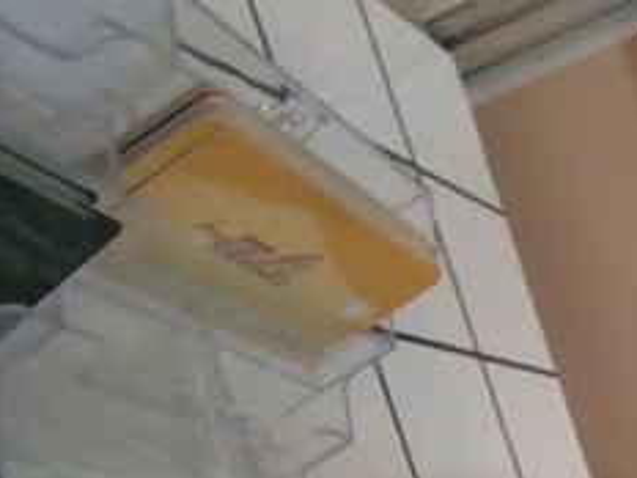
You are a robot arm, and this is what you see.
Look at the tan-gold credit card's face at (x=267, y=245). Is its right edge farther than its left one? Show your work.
Normal (right, down, forward): x=0.30, y=0.70, z=-0.65
Result: yes
